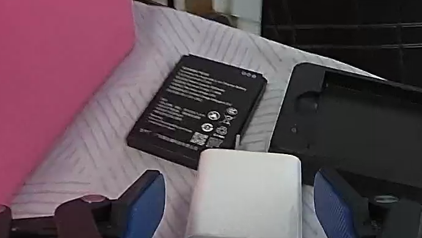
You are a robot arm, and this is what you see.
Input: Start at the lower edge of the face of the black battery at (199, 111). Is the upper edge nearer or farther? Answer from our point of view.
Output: Farther
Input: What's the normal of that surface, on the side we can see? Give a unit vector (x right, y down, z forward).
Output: (-0.02, -0.63, -0.78)
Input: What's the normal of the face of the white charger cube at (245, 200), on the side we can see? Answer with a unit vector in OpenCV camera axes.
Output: (0.00, -0.65, -0.76)
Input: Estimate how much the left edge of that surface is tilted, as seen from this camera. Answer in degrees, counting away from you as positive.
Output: -4
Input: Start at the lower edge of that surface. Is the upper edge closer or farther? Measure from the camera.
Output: Farther
